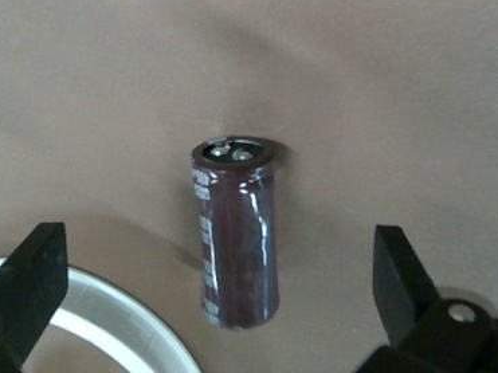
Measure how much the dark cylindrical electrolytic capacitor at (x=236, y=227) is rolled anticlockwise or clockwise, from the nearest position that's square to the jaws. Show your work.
Ends: lower (x=246, y=328); upper (x=227, y=137)
Axis, upper to lower (right, down, forward): [0.09, 0.92, 0.37]
Fingers: [0.01, -0.33, 0.95]
Result: anticlockwise by 4 degrees
